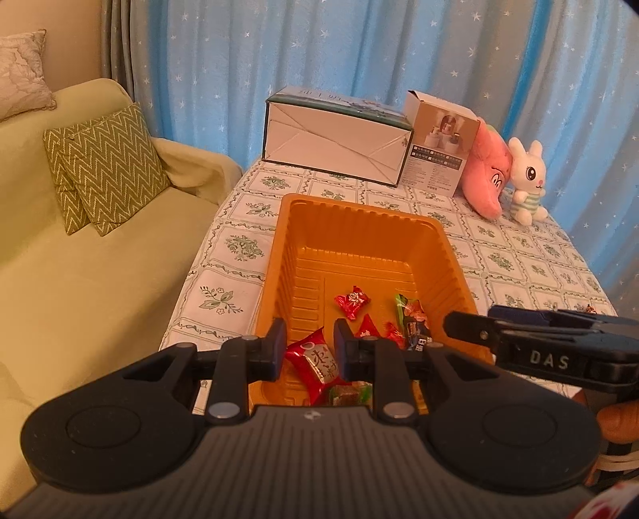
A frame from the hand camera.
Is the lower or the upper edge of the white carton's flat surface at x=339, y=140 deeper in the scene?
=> Lower.
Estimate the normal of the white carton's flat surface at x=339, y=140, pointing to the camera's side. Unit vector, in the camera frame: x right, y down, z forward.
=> [-0.09, 0.63, -0.77]
